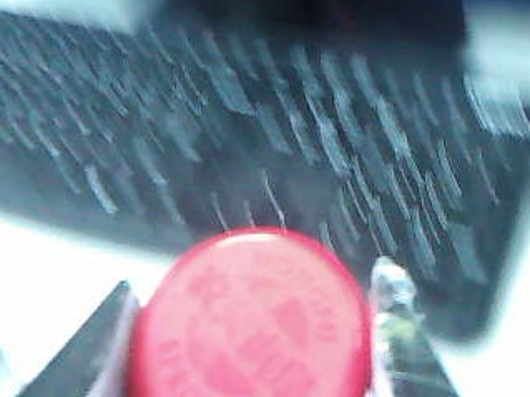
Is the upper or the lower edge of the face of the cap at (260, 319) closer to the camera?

the lower edge

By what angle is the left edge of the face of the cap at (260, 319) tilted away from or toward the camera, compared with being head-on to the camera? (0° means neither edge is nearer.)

away from the camera by 8 degrees

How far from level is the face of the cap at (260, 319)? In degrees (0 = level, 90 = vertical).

7 degrees

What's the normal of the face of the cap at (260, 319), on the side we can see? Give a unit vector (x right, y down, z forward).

(-0.12, -0.59, -0.80)

